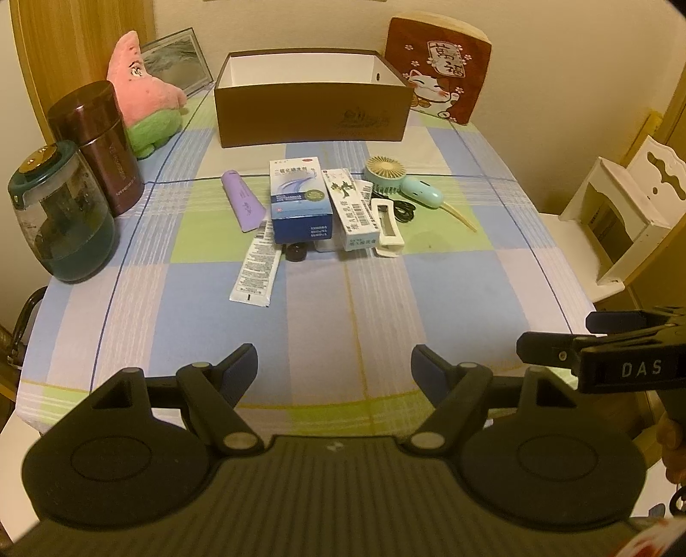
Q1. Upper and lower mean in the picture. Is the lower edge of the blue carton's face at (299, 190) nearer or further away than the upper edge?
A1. Nearer.

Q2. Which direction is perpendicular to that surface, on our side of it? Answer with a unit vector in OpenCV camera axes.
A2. x=0.07, y=-0.61, z=-0.79

